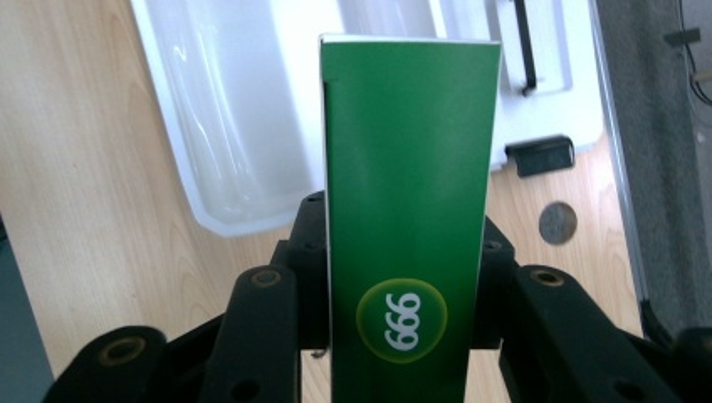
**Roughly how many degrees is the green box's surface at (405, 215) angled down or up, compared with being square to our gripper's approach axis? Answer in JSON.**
{"direction": "up", "degrees": 2}

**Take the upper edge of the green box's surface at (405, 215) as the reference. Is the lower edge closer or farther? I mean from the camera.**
farther

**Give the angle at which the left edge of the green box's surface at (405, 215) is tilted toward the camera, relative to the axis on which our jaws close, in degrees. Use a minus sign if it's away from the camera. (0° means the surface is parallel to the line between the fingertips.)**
1

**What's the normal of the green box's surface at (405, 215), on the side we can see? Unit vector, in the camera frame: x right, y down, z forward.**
x=0.02, y=0.28, z=-0.96

